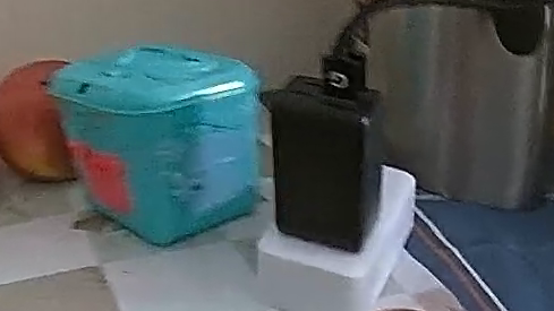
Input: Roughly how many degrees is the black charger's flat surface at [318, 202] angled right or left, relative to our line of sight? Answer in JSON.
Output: {"direction": "left", "degrees": 15}
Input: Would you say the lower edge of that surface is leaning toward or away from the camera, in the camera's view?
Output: away
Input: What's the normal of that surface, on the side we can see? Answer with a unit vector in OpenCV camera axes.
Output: x=-0.25, y=0.43, z=-0.87
